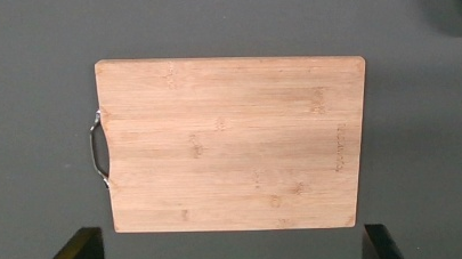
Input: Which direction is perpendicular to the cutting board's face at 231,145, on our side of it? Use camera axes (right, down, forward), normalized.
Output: x=-0.04, y=0.38, z=-0.92
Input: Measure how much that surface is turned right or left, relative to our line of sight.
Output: 3° left
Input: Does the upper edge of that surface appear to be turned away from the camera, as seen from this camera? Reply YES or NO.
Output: NO
